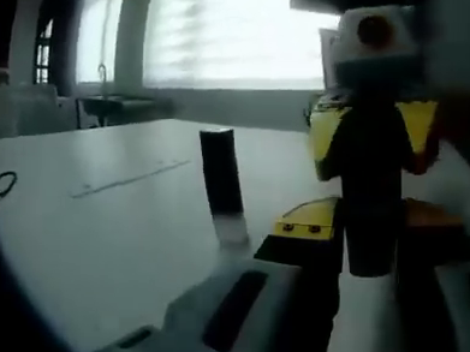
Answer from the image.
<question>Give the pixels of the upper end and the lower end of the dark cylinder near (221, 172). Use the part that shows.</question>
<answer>(216, 129) and (228, 215)</answer>
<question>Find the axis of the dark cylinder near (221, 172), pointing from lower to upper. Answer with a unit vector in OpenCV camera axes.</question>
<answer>[-0.10, -0.94, -0.32]</answer>
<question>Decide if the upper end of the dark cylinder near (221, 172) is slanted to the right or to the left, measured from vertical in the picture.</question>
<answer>Left</answer>
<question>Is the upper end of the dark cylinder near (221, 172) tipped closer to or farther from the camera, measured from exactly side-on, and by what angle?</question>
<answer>18° closer</answer>
